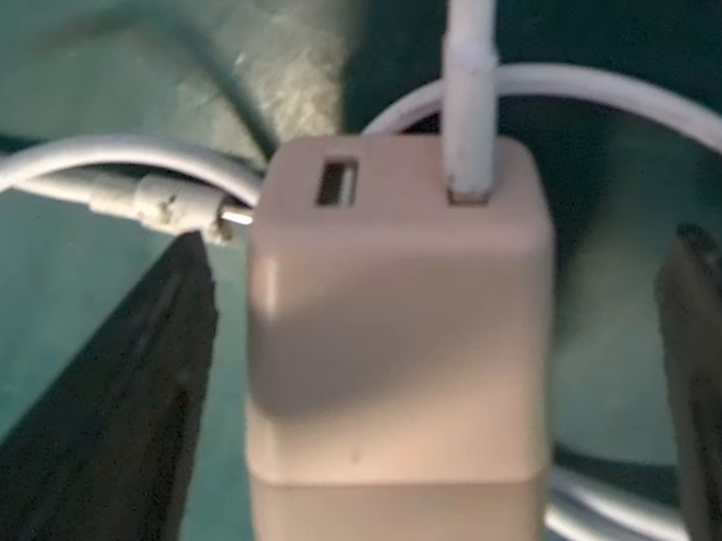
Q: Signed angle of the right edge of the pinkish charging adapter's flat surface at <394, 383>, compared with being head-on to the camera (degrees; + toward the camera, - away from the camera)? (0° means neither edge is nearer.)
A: 3
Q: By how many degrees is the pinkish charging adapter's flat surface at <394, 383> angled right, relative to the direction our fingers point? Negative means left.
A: 0
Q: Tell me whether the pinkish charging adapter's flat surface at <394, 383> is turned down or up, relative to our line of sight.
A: down
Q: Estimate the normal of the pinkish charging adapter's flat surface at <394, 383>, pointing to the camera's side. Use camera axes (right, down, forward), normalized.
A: x=-0.08, y=0.55, z=-0.83
